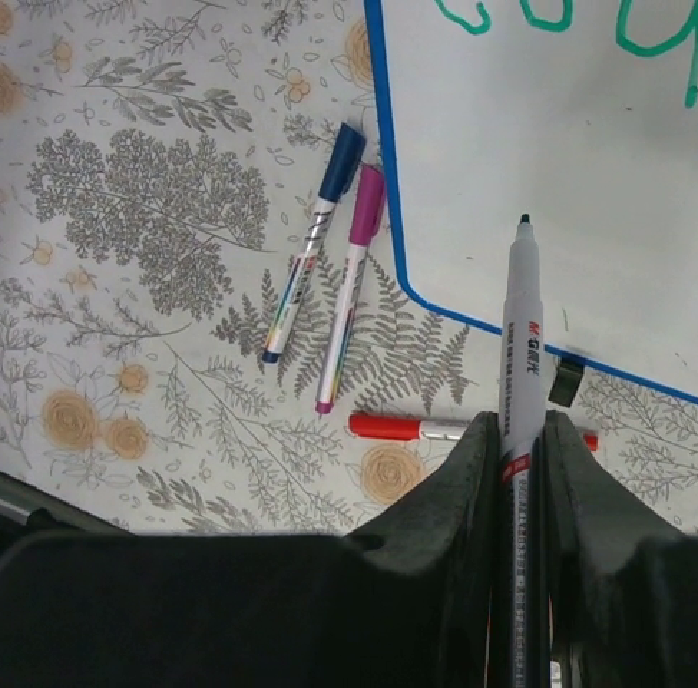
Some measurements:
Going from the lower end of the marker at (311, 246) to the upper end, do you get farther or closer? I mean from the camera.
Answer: Closer
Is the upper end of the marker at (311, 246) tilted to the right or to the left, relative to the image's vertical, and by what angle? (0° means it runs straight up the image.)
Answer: 21 deg right
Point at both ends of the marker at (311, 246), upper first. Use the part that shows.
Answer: (356, 128) and (268, 363)
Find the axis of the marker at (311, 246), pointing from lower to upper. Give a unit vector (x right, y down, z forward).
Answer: (0.35, -0.89, -0.29)
